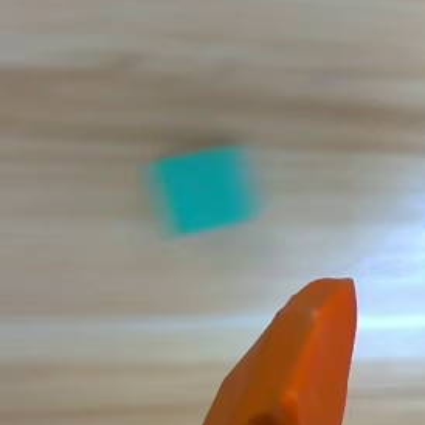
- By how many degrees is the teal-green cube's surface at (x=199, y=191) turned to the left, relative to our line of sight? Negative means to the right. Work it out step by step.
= Normal (right, down, forward): x=-0.19, y=0.13, z=-0.97
Result: 12
